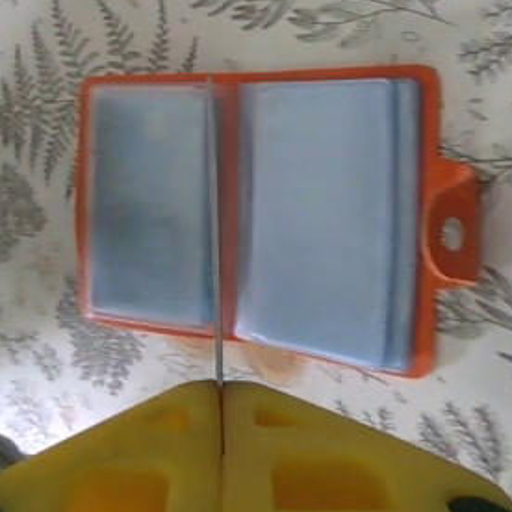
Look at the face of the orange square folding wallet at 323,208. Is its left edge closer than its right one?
no
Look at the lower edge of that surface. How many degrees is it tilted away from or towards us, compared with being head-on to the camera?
4 degrees away from us
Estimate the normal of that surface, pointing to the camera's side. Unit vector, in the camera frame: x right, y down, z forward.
[-0.56, 0.10, -0.82]
